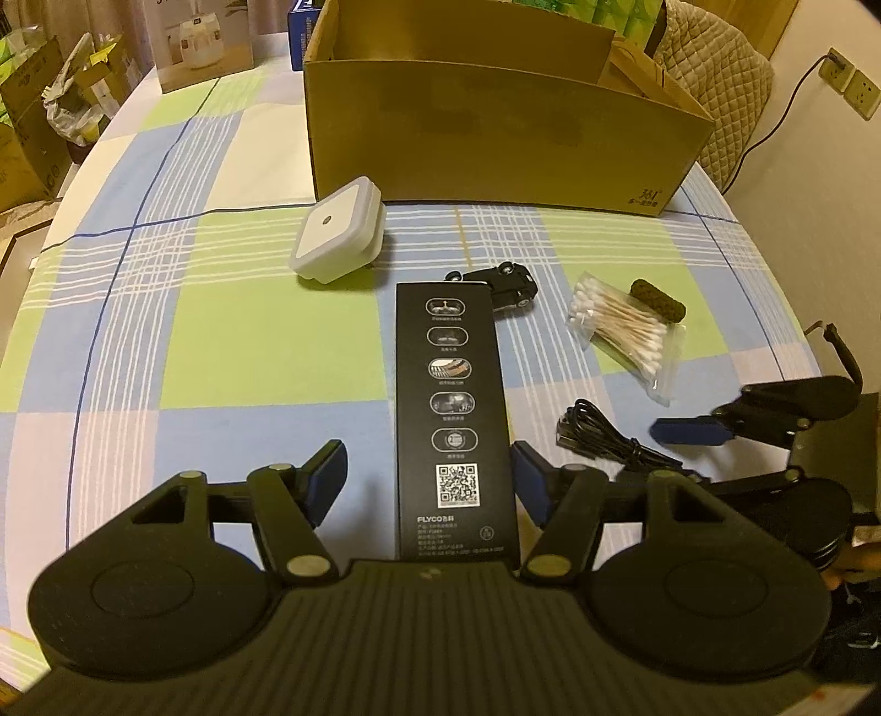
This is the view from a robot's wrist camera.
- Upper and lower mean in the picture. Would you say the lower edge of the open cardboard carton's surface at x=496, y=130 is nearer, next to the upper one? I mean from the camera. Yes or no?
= No
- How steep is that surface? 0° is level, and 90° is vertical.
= 89°
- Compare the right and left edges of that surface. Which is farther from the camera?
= The right edge
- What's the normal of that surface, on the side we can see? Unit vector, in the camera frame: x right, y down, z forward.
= x=0.13, y=0.91, z=-0.40
